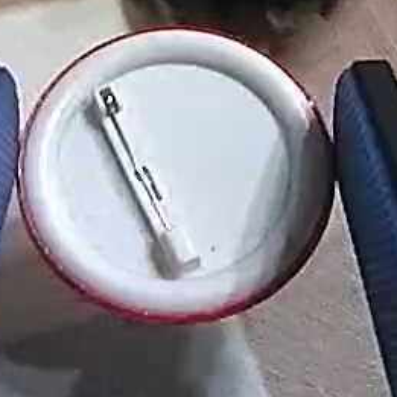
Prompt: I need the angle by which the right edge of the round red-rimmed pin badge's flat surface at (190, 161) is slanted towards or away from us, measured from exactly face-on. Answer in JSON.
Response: {"direction": "towards", "degrees": 4}

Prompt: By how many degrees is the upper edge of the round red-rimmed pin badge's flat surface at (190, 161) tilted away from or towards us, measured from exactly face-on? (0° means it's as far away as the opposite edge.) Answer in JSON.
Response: {"direction": "away", "degrees": 23}

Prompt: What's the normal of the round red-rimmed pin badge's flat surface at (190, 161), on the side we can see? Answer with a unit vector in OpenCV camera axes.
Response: [-0.06, -0.35, -0.94]

